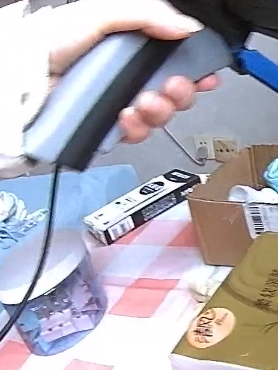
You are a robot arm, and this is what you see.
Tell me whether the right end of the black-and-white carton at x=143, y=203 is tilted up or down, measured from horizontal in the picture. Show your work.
Ends: right x=199, y=173; left x=90, y=236
Result: up

